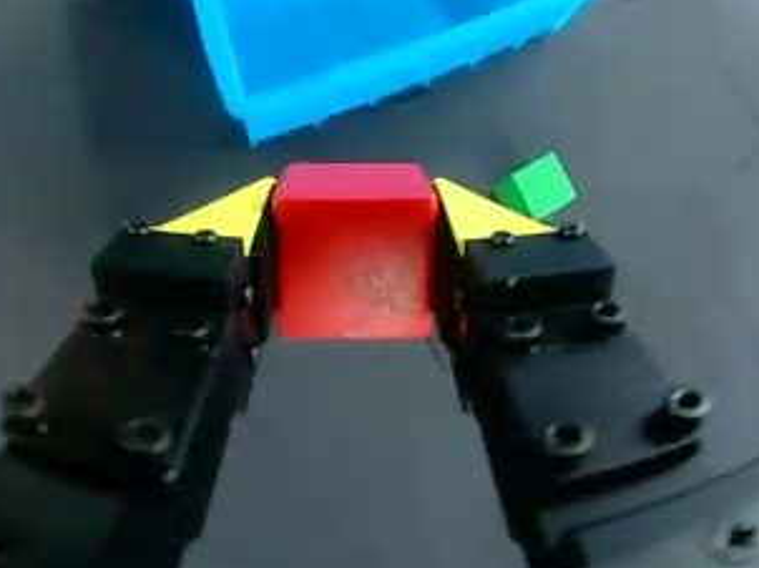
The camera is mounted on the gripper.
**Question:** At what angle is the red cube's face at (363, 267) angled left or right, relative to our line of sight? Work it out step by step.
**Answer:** Normal (right, down, forward): x=0.02, y=0.40, z=-0.92
Result: 0°

